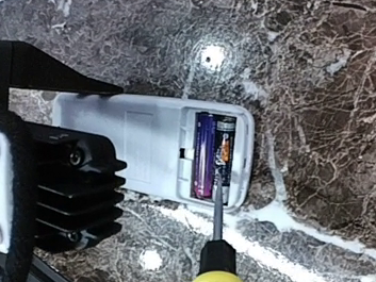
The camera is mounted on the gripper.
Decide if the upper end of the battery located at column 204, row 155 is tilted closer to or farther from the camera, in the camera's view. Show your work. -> Ends: upper column 206, row 112; lower column 202, row 198
Axis, lower to upper (right, down, forward): x=0.04, y=-0.99, z=-0.14
Result: Closer
